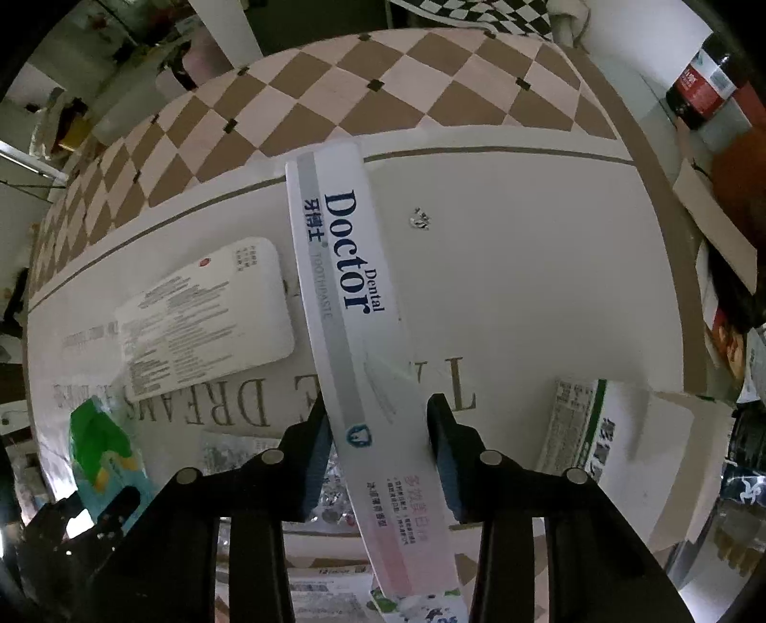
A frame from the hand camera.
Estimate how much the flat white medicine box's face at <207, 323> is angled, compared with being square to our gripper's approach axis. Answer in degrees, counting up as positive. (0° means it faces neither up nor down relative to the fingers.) 20
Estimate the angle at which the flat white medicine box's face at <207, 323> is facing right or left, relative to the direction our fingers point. 7° left.
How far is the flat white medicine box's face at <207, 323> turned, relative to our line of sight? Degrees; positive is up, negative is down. 8
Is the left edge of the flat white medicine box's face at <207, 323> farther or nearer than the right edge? Farther.
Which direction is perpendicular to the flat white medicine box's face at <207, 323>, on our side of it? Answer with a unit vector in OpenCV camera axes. x=-0.11, y=-0.14, z=-0.98
